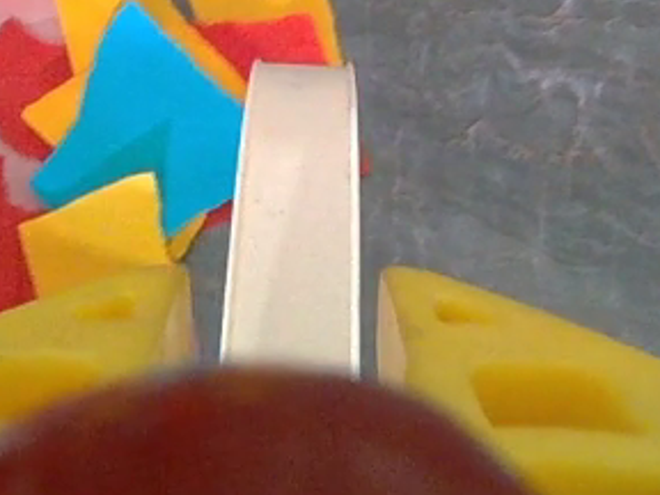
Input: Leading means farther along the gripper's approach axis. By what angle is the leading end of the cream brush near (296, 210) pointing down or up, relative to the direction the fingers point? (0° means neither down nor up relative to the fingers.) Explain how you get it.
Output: Ends: upper (300, 63); lower (291, 369)
Axis, lower to upper (right, down, forward): x=0.01, y=-0.94, z=0.34
Fingers: x=-0.04, y=-0.68, z=0.73
Result: 27 deg up
